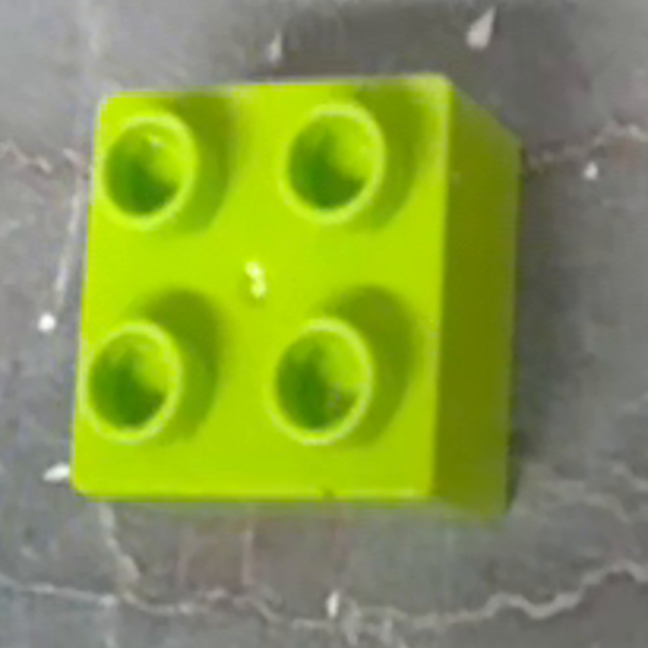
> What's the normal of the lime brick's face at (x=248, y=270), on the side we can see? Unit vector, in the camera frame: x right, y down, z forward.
(-0.31, -0.15, -0.94)
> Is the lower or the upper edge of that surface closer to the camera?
Lower
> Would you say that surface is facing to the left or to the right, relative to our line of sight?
Left
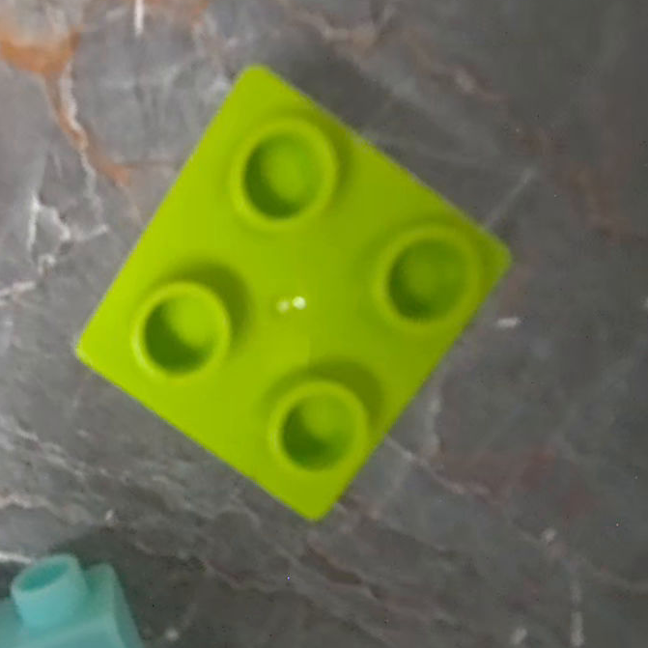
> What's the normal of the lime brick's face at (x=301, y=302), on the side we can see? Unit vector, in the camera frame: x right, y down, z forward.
(0.31, 0.11, -0.95)
